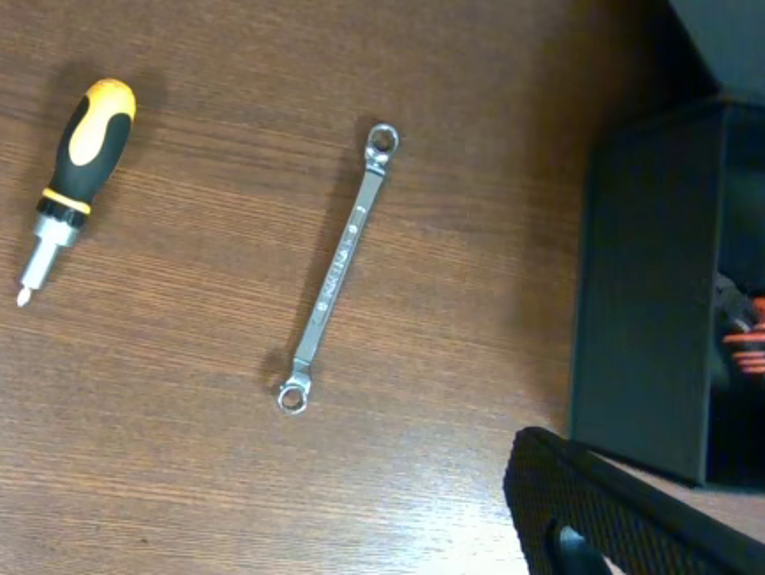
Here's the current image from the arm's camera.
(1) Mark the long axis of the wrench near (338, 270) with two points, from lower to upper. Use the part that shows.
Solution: (284, 411) and (392, 126)
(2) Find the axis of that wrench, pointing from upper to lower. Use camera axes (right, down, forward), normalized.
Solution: (-0.35, 0.93, -0.09)
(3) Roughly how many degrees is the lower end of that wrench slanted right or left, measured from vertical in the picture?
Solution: Left by 21°
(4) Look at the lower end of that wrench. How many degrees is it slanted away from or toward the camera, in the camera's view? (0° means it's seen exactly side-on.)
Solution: Toward the camera by 5°
